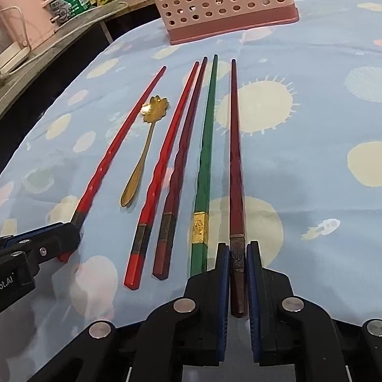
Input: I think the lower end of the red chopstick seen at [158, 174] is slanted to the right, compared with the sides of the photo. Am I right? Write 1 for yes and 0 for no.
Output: 0
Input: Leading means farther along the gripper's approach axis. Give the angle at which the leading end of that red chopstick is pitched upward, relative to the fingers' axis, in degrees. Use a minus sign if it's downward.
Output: 38
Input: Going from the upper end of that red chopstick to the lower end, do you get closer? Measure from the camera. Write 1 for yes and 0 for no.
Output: 1
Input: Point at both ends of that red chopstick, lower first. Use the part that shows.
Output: [130, 289] and [197, 61]
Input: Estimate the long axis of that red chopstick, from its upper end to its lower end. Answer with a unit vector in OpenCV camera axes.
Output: [-0.16, 0.81, -0.56]
